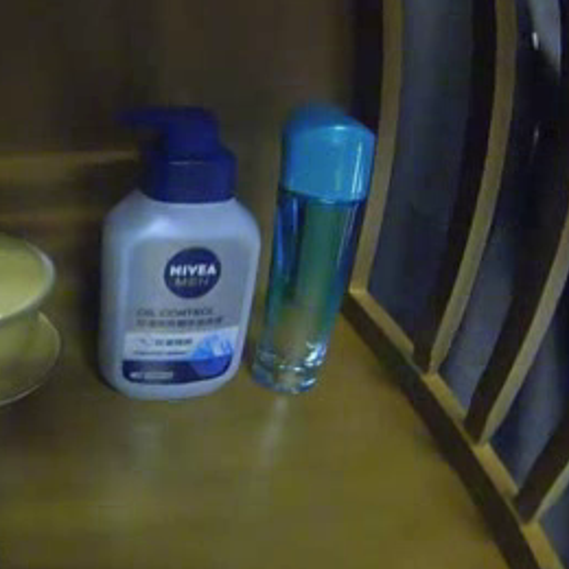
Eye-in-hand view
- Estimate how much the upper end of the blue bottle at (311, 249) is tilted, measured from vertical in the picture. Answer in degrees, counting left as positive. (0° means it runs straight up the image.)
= -10
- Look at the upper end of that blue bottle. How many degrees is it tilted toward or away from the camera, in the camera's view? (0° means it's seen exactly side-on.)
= 30° toward.
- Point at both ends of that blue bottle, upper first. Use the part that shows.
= (328, 105) and (278, 392)
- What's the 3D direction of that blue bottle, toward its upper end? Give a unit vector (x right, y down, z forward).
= (0.17, -0.83, -0.54)
